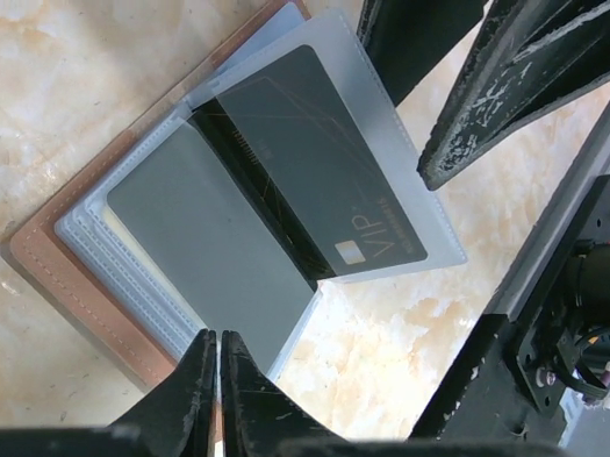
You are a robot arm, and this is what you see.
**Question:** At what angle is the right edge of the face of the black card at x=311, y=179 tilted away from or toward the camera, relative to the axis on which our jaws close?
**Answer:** 23 deg toward

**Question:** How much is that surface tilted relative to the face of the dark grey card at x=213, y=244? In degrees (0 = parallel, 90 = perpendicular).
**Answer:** 77 deg

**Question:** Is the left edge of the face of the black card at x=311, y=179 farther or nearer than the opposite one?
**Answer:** Farther

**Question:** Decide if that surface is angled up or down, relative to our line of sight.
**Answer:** Down

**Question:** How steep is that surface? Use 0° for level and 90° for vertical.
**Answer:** 71 deg

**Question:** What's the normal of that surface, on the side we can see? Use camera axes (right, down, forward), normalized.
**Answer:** [-0.28, 0.59, -0.76]

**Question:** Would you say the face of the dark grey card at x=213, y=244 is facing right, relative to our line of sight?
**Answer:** Yes

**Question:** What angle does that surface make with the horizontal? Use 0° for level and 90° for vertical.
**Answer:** 6 deg

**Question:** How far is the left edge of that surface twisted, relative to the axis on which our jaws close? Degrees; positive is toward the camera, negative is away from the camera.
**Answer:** 38

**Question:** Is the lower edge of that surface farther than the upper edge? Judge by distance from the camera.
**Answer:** No

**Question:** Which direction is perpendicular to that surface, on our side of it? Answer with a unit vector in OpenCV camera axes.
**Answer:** [0.74, -0.13, -0.66]

